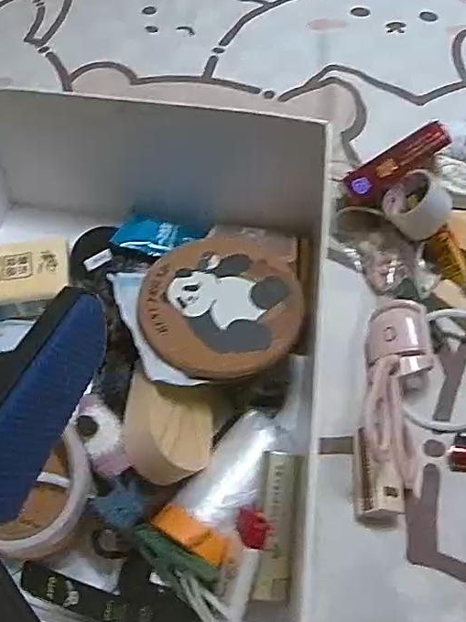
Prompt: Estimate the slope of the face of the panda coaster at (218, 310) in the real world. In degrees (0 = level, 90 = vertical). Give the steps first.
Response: Normal (right, down, forward): (-0.01, -0.54, -0.84)
Up: (-0.11, -0.53, -0.84)
Result: 6 degrees

